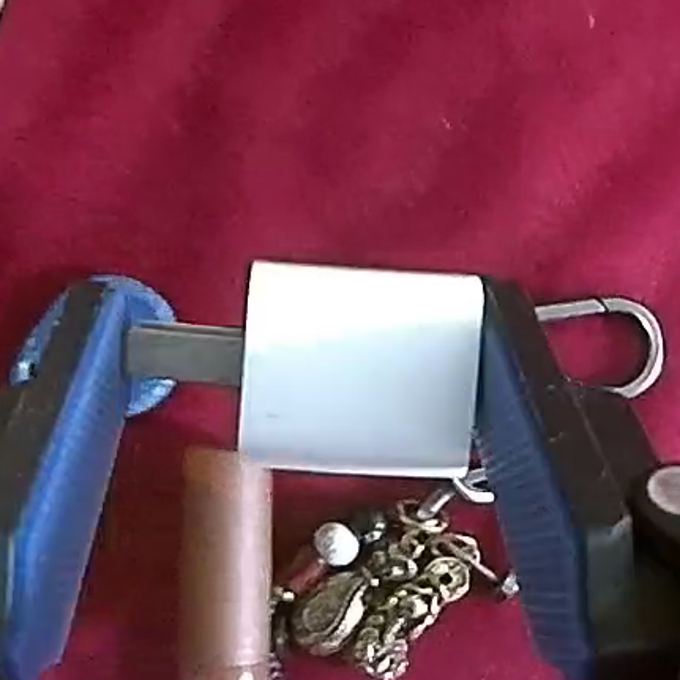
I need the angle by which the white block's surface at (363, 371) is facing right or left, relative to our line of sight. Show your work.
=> Normal (right, down, forward): [0.00, 0.15, -0.99]
Result: 1° right
